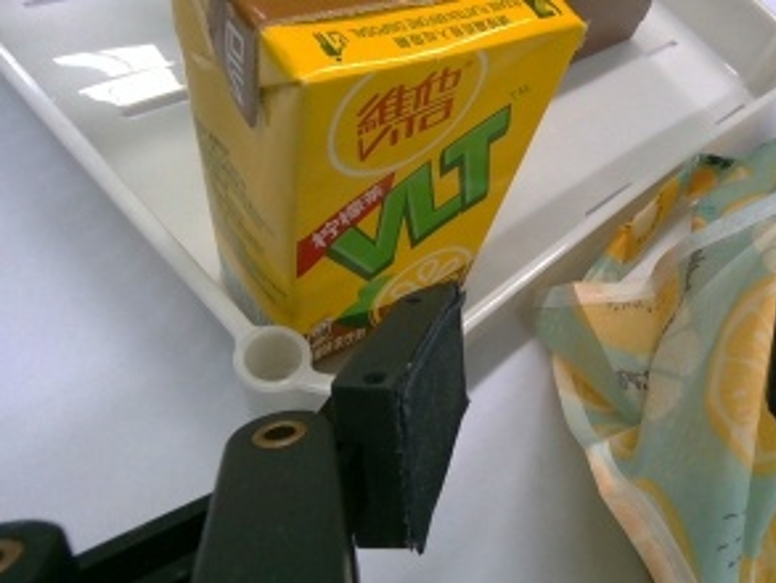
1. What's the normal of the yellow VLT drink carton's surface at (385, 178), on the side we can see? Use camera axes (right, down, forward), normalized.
x=0.56, y=0.74, z=-0.38
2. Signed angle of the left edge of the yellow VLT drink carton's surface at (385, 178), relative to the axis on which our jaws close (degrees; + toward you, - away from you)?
40
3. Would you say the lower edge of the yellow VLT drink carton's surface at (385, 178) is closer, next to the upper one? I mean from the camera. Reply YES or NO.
NO
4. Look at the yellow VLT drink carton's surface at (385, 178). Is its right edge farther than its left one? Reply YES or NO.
YES
